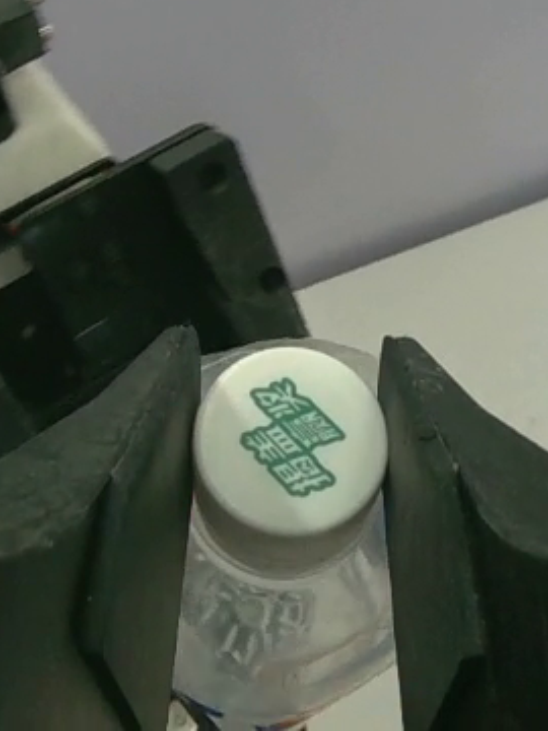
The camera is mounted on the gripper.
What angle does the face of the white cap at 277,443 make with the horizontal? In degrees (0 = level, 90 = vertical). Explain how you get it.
Normal (right, down, forward): (-0.06, -0.41, -0.91)
Up: (-0.25, -0.57, -0.78)
Result: 16 degrees
